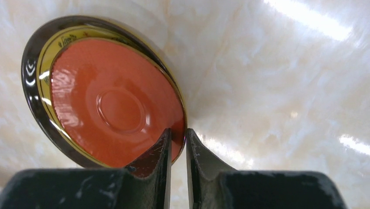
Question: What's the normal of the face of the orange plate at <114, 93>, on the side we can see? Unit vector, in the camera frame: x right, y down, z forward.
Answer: [-0.21, 0.39, -0.90]

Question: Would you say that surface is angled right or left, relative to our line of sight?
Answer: Left

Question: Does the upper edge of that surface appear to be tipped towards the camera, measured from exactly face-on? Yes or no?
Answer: Yes

